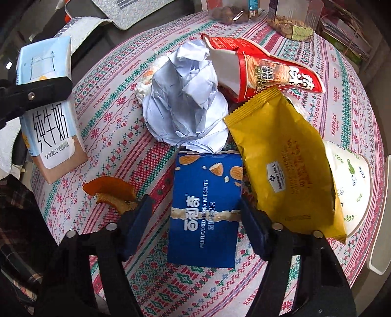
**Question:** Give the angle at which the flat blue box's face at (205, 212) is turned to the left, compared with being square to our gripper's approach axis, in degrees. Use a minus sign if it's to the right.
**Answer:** 7

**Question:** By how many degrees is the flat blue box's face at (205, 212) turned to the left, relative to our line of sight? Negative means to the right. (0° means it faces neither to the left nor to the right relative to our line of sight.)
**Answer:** 2

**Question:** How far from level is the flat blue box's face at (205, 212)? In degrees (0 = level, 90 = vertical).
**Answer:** 2 degrees

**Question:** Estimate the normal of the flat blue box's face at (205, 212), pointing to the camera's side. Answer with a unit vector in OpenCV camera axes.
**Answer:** x=-0.11, y=-0.33, z=-0.94

